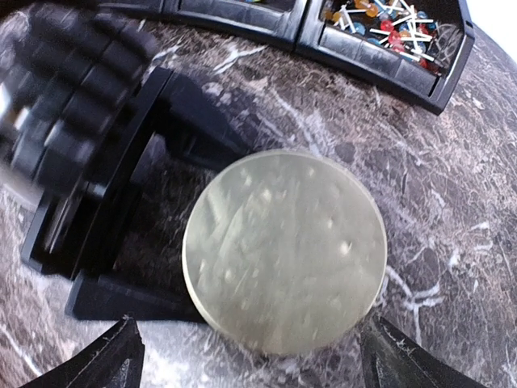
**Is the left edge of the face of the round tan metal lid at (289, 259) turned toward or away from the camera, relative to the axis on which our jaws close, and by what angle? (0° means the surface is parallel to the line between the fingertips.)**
0 degrees

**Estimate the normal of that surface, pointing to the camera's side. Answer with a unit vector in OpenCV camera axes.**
(0.01, -0.28, -0.96)

